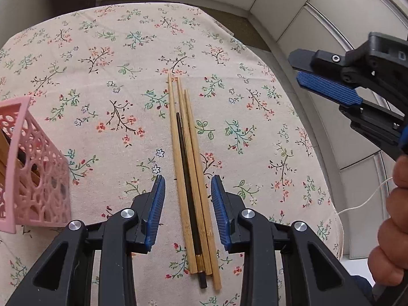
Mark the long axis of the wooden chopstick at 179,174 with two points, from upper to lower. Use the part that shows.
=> 169,73 and 193,273
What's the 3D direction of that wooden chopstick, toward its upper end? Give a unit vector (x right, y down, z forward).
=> [-0.16, -0.93, 0.32]
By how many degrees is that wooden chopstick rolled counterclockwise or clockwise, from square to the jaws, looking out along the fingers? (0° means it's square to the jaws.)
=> CCW by 10 degrees
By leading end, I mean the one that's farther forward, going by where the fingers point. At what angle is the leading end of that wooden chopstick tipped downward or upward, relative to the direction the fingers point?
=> up by 50 degrees
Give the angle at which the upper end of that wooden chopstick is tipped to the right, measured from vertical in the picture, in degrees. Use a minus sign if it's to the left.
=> -7
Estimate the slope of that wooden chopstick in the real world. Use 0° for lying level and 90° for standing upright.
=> 1 degree
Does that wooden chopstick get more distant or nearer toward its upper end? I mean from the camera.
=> more distant
